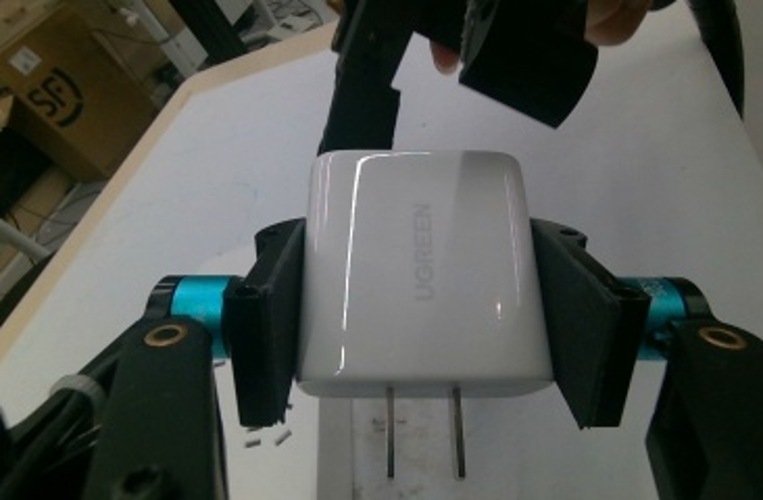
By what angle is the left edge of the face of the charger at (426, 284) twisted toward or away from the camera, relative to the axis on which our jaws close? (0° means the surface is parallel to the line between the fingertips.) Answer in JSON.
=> {"direction": "toward", "degrees": 1}
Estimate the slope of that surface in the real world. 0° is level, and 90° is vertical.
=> 29°
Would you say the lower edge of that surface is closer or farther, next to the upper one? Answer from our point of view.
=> closer
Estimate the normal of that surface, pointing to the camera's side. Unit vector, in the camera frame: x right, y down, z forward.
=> [0.03, -0.42, -0.91]
